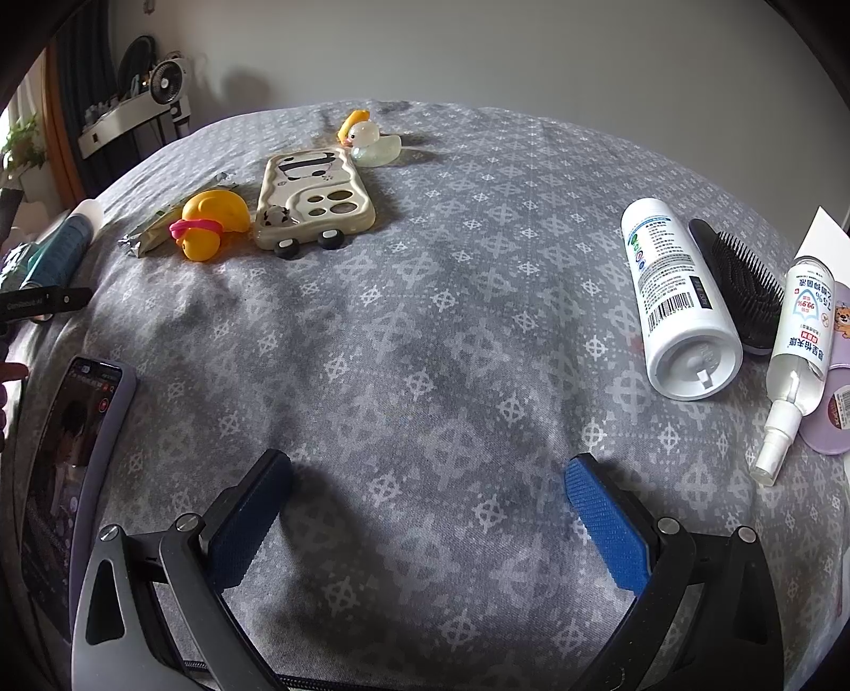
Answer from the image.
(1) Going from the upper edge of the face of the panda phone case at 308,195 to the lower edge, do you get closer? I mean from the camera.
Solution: Yes.
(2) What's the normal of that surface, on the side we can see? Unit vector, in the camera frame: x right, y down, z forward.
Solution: x=0.05, y=-0.61, z=-0.79
